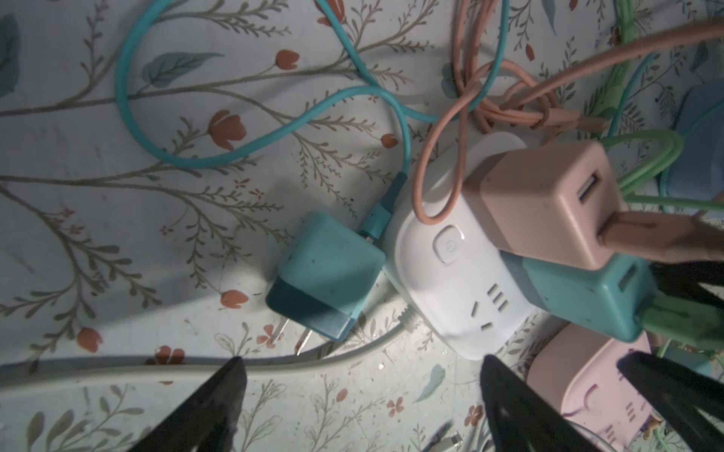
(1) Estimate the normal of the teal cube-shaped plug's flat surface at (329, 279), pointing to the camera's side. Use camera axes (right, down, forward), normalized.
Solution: (0.31, 0.10, -0.94)
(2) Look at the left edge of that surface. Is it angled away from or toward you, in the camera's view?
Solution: Toward
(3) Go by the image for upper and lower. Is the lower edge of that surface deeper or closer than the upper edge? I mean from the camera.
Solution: Deeper
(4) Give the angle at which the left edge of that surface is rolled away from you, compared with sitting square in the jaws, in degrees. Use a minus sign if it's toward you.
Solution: -18
